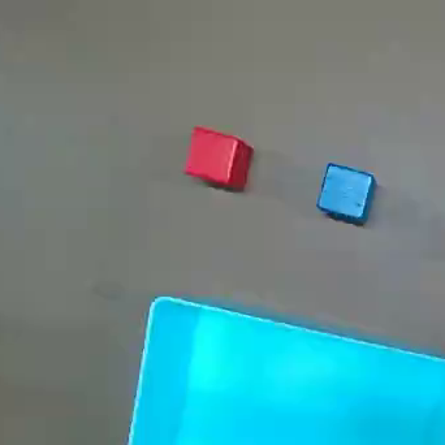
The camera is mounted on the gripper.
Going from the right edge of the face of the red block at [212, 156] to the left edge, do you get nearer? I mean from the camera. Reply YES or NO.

NO

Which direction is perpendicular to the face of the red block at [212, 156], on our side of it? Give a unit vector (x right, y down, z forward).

x=-0.36, y=-0.05, z=-0.93

